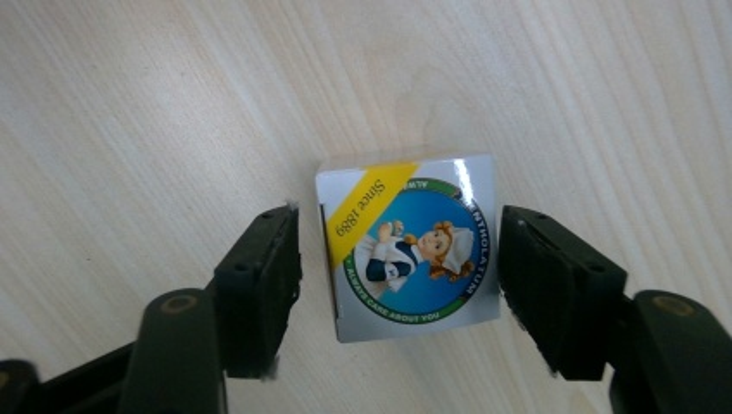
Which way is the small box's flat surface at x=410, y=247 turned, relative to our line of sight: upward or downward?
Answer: Down
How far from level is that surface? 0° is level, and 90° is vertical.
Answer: 3 deg
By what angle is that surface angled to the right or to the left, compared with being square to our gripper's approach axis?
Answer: 3 deg right
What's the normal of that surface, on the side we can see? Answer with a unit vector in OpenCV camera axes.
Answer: (0.06, 0.15, -0.99)
